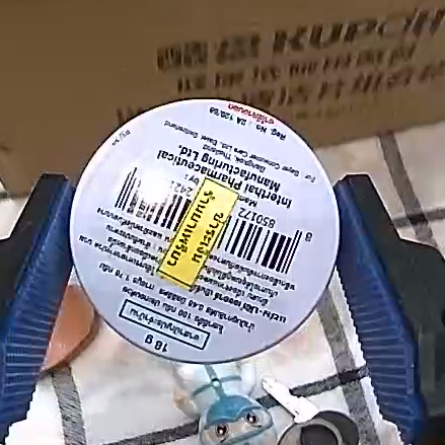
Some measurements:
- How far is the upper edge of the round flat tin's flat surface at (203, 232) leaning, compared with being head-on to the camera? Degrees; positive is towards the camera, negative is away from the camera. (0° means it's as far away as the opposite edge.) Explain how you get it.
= Normal (right, down, forward): (0.01, -0.04, -1.00)
Result: -2
